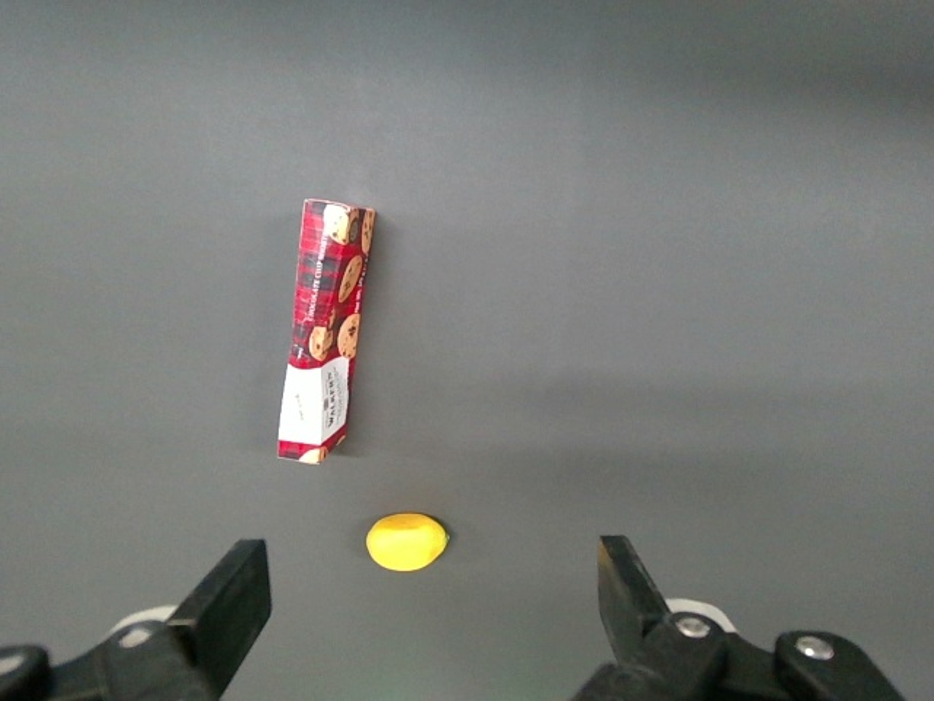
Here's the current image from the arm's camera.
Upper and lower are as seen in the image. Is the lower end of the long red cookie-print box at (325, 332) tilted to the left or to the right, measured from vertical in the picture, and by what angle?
7 degrees to the left
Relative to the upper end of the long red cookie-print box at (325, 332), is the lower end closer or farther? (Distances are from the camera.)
farther
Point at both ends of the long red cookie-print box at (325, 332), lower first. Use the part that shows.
(309, 462) and (342, 202)
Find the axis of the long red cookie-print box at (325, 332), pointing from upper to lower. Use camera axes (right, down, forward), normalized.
x=-0.17, y=0.97, z=0.19
